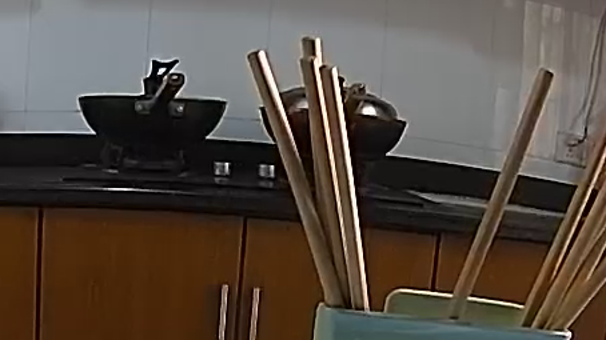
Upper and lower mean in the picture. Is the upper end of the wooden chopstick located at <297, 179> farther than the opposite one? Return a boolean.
False

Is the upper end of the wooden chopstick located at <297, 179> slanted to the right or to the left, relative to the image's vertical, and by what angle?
18 degrees left.

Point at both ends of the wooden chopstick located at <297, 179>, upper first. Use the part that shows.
<253, 51> and <338, 308>

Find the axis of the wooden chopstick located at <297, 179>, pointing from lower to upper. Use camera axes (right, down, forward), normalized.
x=-0.29, y=-0.93, z=-0.21

